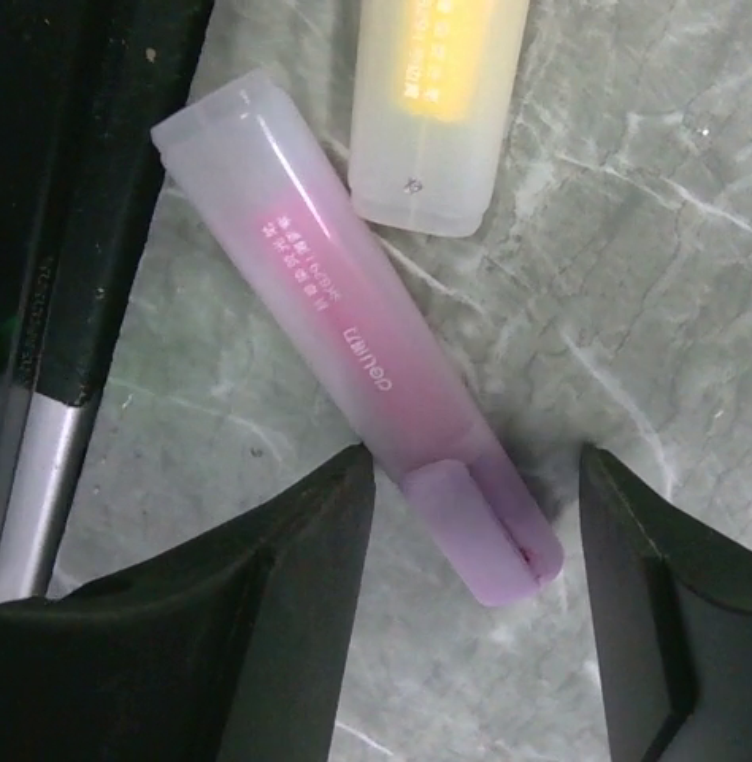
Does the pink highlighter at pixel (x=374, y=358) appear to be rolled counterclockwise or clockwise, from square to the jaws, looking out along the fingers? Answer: CCW
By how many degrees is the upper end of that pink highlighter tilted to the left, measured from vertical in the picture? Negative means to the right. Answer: 34
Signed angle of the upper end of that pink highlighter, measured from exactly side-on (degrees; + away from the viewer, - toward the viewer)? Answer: -22
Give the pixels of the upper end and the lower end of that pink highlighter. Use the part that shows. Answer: (x=199, y=98) and (x=534, y=593)
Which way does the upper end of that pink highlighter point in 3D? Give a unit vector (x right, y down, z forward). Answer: [-0.53, -0.78, -0.34]
